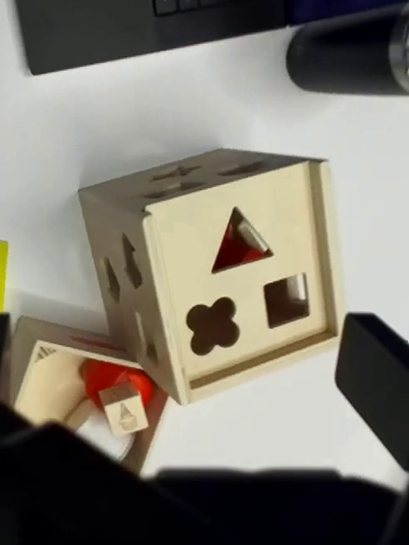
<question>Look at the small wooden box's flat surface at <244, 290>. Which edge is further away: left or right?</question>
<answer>right</answer>
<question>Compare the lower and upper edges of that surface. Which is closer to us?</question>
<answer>upper</answer>
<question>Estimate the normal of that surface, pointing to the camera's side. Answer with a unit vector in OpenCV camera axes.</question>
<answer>(0.53, 0.14, -0.83)</answer>
